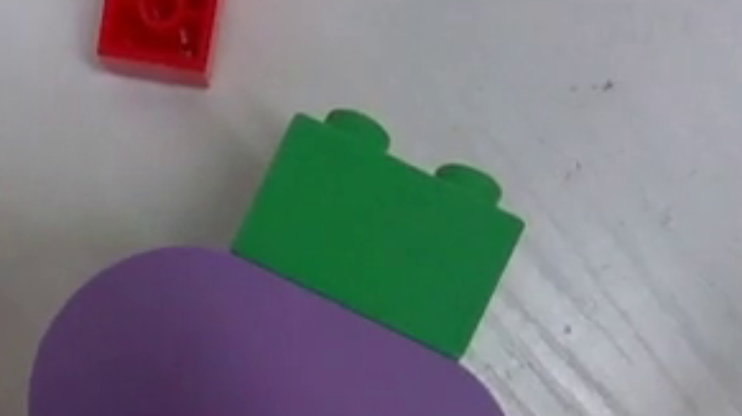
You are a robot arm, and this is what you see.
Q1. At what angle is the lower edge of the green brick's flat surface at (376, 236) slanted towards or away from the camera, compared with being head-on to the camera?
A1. 20 degrees towards

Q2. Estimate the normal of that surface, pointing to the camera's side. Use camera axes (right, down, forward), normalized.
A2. [0.17, -0.36, -0.92]

